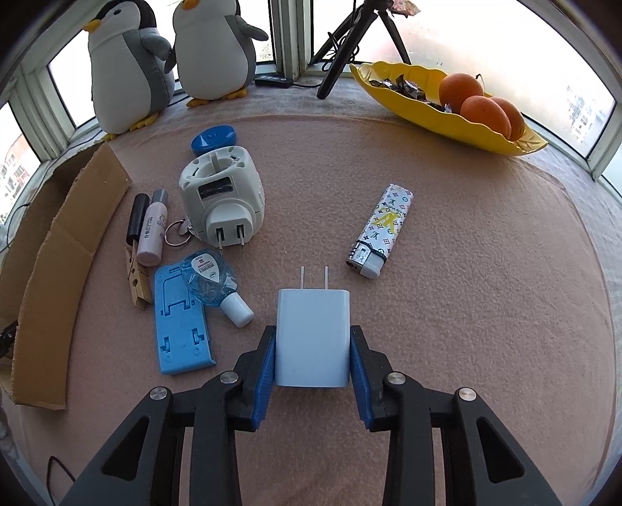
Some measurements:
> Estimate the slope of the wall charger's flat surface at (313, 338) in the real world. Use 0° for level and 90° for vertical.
2 degrees
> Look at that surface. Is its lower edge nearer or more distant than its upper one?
nearer
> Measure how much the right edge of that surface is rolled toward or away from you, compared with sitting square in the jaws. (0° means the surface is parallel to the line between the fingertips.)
1 degree away from me
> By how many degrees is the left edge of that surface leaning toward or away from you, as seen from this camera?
2 degrees toward me
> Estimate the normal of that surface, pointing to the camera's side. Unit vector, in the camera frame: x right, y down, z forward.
x=0.02, y=-0.51, z=-0.86
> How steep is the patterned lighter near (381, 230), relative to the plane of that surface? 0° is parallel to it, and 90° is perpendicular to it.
2 degrees
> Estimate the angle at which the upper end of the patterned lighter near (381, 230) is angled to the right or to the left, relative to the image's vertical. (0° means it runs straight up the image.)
25 degrees to the right
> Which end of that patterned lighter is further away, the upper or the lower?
the upper end
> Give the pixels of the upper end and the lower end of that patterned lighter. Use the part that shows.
(401, 186) and (360, 274)
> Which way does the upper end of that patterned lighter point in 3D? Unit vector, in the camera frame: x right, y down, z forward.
x=0.49, y=-0.76, z=0.43
